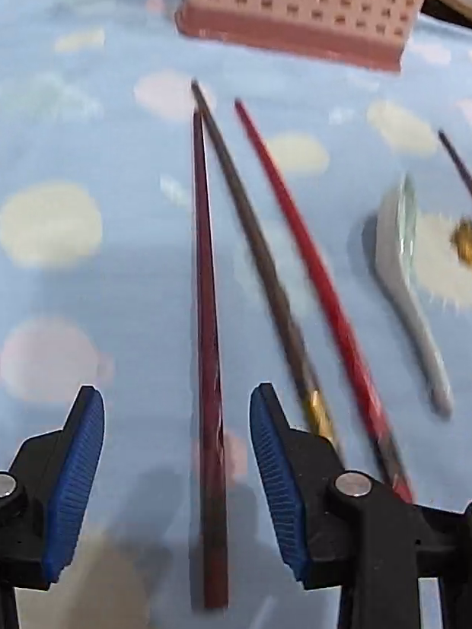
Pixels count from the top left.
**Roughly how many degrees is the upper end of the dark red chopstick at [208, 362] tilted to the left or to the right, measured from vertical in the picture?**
2 degrees to the left.

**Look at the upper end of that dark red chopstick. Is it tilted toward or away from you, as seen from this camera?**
Away from me.

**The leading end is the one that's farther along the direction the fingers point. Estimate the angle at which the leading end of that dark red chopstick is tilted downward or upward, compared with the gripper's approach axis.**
40 degrees upward.

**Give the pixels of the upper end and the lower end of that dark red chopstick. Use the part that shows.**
[196, 113] and [215, 609]

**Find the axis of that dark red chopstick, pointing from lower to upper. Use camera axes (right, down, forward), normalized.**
(-0.07, -0.87, 0.49)

